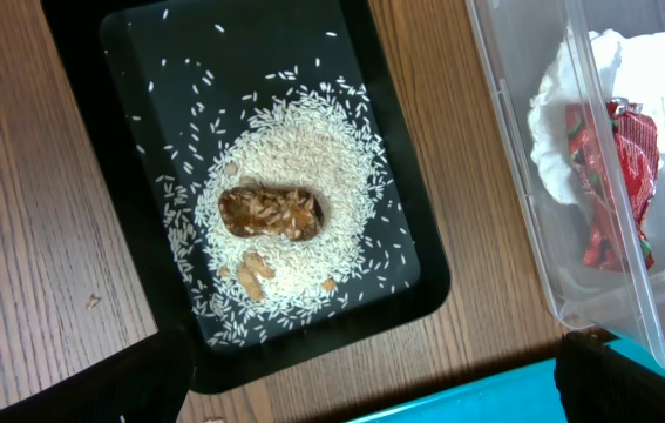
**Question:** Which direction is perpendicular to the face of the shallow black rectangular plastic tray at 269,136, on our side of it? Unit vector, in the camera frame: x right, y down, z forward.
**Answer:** (0.06, 0.01, -1.00)

